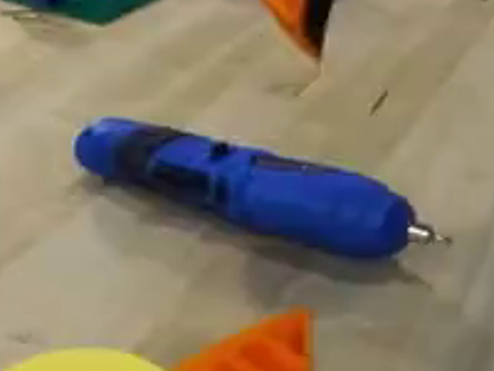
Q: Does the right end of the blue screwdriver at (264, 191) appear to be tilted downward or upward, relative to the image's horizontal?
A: downward
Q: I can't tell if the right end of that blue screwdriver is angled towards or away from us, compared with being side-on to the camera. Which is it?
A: towards us
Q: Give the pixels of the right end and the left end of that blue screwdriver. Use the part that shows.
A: (444, 244) and (77, 135)
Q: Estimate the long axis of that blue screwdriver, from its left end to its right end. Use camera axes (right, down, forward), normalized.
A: (0.89, 0.26, -0.39)
